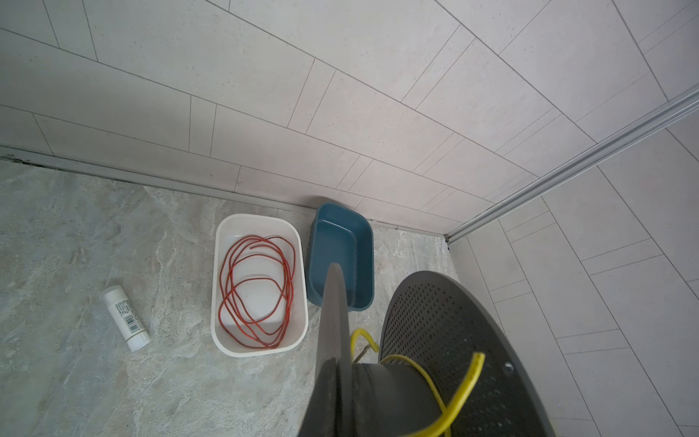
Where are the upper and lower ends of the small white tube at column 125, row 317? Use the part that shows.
column 109, row 287 and column 141, row 347
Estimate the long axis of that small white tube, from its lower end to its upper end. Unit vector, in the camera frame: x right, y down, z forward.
x=-0.58, y=-0.80, z=0.13
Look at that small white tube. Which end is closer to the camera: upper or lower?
The lower end
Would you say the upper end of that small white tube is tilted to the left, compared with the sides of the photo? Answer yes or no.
Yes
